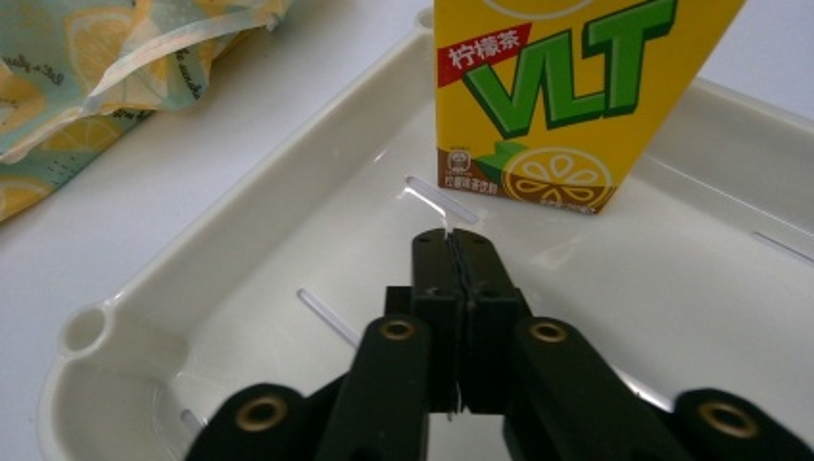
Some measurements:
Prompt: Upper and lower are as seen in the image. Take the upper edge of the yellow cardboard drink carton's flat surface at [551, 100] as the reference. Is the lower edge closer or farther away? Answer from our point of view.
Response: farther away

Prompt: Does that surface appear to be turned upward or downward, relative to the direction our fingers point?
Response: down

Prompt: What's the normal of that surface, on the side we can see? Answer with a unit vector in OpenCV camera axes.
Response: [-0.26, 0.84, -0.47]

